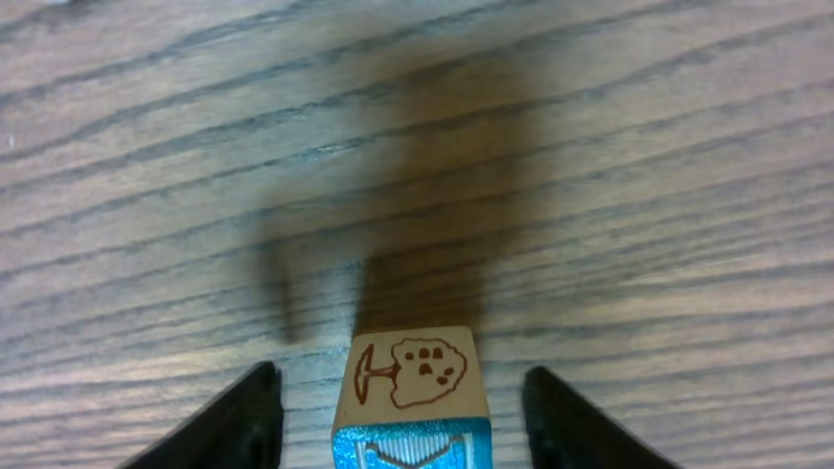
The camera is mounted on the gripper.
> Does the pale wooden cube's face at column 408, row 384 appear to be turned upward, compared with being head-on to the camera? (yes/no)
Yes.
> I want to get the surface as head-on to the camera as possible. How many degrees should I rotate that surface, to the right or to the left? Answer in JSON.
{"turn": "right", "degrees": 8}
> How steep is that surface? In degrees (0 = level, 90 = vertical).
83°.
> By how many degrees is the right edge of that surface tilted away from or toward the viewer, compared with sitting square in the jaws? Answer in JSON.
{"direction": "toward", "degrees": 5}
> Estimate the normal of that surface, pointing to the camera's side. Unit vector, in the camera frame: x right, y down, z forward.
(-0.09, -0.88, -0.47)
